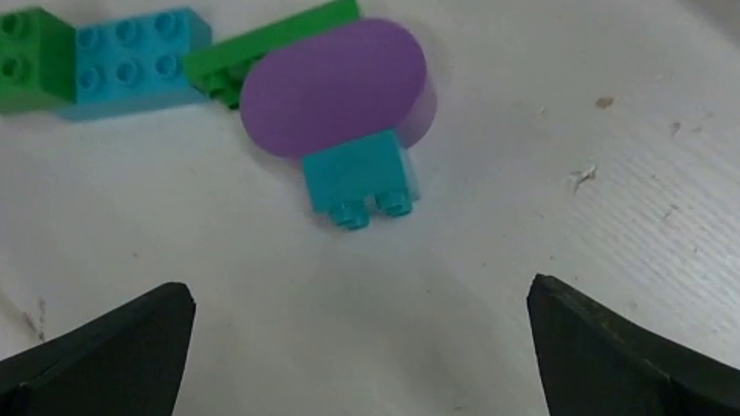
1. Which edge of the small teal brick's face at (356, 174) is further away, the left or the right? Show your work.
Normal (right, down, forward): x=-0.19, y=-0.11, z=-0.97
Result: the left edge
